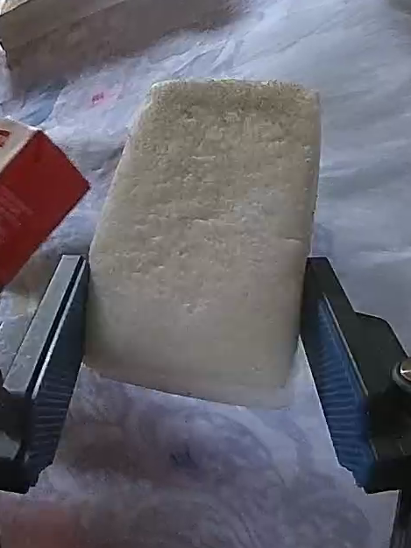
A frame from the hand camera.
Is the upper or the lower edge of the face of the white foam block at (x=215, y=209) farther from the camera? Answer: upper
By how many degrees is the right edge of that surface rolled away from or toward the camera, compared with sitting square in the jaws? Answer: 14 degrees toward
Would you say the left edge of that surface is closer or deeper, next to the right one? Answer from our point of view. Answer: deeper
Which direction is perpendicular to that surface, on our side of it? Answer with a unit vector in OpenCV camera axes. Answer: x=-0.20, y=-0.41, z=-0.89
